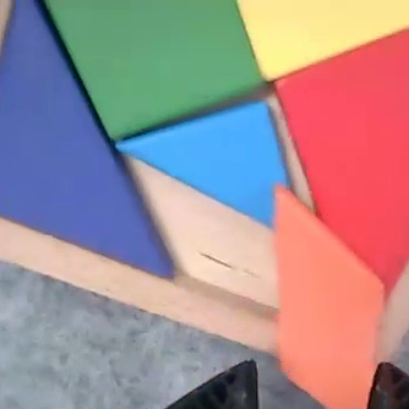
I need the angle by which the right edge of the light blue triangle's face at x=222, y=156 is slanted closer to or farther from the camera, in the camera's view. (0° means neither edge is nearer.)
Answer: 0 deg
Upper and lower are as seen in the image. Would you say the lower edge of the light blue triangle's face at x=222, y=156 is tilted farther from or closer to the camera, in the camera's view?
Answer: Farther
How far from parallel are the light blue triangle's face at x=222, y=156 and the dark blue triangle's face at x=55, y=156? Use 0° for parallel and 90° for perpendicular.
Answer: 3 deg
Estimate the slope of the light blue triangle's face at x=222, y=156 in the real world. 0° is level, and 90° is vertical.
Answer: 3 deg
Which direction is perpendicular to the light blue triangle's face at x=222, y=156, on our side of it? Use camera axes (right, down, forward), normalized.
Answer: x=-0.03, y=0.29, z=-0.96
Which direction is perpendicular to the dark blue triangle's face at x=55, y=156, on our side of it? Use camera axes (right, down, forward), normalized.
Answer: x=-0.04, y=0.24, z=-0.97
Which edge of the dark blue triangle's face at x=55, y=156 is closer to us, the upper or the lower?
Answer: Upper
